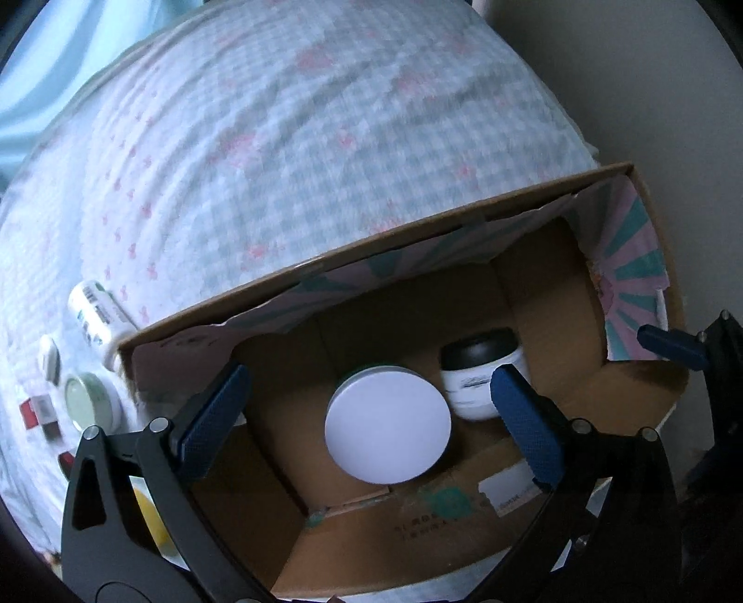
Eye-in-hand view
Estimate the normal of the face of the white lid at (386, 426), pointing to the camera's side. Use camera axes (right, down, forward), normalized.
x=0.04, y=-0.08, z=-1.00
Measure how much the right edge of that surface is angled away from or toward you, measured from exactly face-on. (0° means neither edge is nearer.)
5 deg away.
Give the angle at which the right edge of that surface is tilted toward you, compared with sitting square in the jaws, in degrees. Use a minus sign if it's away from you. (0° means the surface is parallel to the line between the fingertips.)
-2
